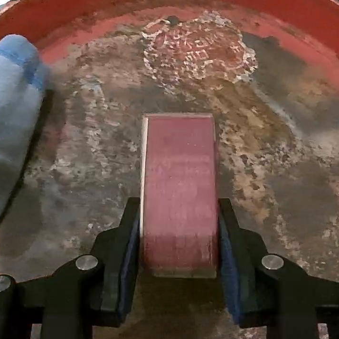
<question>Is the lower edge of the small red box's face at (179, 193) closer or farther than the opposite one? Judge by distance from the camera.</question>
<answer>closer</answer>
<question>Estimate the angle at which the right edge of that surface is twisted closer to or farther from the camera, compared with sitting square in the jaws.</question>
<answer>1° closer</answer>
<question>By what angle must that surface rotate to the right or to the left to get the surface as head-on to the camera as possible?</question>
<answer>turn it 1° right</answer>
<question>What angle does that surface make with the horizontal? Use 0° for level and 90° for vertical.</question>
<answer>4°</answer>
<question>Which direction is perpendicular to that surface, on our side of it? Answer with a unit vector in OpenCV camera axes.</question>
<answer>[-0.05, -0.33, -0.94]</answer>
